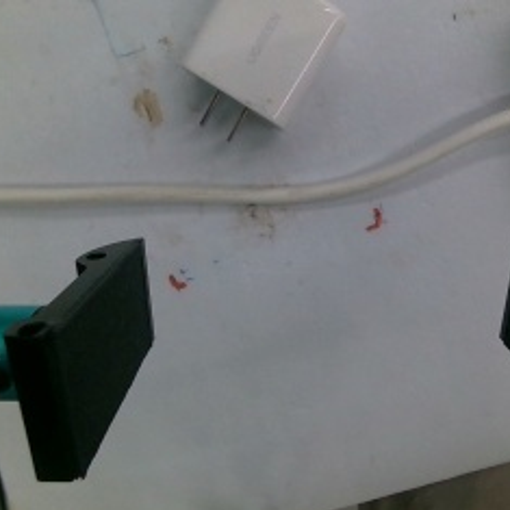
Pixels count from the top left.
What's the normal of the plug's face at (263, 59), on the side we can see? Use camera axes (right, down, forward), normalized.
[-0.05, 0.18, -0.98]
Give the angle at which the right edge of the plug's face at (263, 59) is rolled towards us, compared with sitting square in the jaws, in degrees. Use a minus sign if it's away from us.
-1
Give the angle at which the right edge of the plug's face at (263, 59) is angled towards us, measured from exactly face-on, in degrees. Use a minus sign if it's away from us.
2
